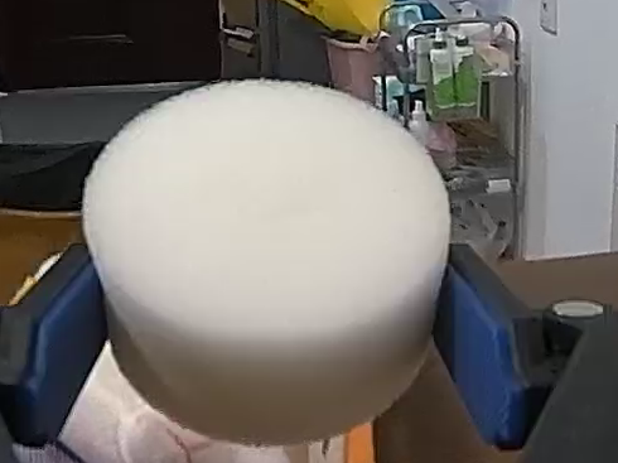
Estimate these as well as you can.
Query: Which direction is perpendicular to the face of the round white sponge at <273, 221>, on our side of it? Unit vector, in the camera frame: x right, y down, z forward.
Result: [0.06, -0.55, -0.83]
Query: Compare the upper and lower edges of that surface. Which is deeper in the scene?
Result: upper
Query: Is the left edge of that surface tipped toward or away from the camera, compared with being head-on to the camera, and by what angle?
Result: 2 degrees toward
